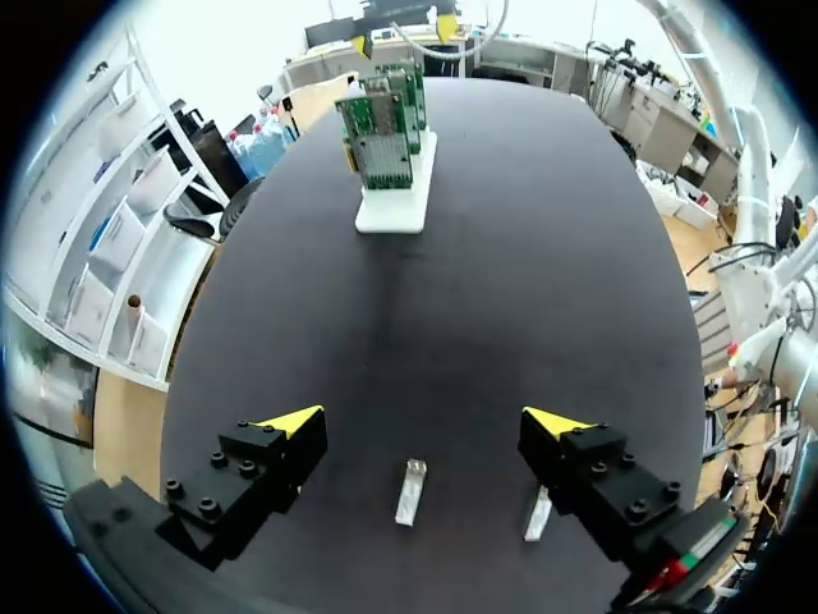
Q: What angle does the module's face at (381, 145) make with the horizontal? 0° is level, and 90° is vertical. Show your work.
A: Normal (right, down, forward): (-0.12, 0.89, -0.43)
Up: (-0.12, -0.44, -0.89)
Result: 89 deg
